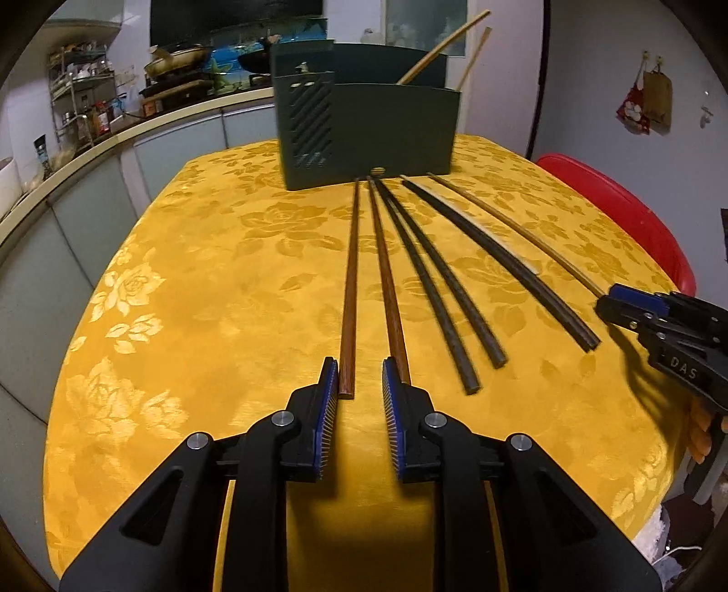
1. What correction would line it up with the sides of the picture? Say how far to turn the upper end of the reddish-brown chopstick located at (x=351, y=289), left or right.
turn it 3° left
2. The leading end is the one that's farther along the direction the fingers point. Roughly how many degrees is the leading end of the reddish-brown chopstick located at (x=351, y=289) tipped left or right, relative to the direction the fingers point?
1° right
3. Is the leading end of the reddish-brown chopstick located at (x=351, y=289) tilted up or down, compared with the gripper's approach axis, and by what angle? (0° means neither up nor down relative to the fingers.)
30° up
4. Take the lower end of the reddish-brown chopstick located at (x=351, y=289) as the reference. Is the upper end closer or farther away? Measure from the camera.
farther away
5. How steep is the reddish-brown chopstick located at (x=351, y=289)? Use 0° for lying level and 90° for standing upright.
0°
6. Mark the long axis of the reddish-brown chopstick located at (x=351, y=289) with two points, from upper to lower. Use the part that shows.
(x=357, y=179) and (x=345, y=399)
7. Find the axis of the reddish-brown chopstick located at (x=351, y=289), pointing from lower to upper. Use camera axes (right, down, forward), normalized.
x=0.00, y=-0.70, z=0.71
